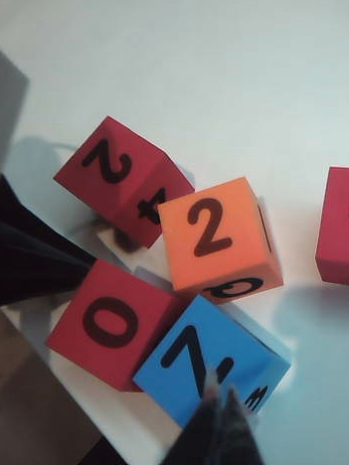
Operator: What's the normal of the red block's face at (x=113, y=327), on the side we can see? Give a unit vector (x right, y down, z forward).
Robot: x=-0.38, y=-0.33, z=-0.86
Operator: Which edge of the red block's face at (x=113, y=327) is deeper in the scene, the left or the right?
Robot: The left edge
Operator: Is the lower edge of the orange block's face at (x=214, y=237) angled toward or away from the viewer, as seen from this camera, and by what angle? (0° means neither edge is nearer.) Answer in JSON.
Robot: {"direction": "toward", "degrees": 19}
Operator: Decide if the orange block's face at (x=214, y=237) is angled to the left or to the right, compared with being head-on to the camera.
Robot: Left
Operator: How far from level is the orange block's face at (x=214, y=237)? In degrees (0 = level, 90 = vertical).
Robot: 0°
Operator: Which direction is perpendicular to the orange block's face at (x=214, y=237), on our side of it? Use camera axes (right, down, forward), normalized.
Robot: x=-0.38, y=-0.33, z=-0.86
